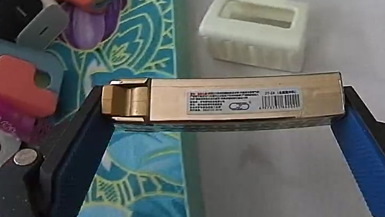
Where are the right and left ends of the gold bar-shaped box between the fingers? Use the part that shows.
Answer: (343,92) and (102,101)
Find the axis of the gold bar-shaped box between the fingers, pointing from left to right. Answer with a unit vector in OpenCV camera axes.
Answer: x=0.99, y=-0.02, z=-0.11
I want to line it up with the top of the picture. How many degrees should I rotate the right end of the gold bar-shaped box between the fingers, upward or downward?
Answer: turn it down by 2 degrees
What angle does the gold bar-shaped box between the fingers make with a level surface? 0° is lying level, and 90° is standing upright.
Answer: 7 degrees
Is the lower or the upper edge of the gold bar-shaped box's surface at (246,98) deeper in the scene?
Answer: upper
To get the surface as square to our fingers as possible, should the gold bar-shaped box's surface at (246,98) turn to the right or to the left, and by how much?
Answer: turn it right by 2 degrees
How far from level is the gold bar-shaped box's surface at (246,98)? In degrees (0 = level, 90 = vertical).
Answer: 10 degrees
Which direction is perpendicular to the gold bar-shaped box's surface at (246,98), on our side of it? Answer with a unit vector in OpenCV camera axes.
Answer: x=-0.10, y=-0.18, z=-0.98
